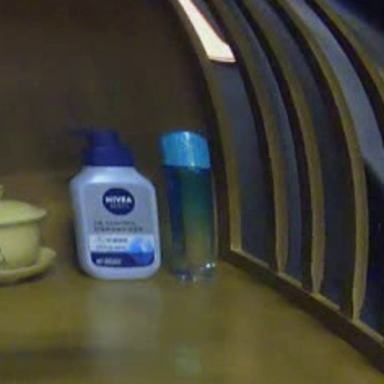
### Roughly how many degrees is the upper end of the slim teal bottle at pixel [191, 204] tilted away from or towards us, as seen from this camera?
13 deg towards

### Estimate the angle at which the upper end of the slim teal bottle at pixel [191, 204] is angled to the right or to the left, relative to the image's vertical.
5 deg left

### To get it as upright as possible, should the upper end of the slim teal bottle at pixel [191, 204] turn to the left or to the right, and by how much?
turn it 1 deg right

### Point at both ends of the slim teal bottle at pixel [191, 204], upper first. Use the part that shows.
[181, 129] and [194, 281]

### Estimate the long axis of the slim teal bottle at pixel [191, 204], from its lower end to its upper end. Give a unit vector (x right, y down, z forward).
(0.02, -0.98, -0.19)

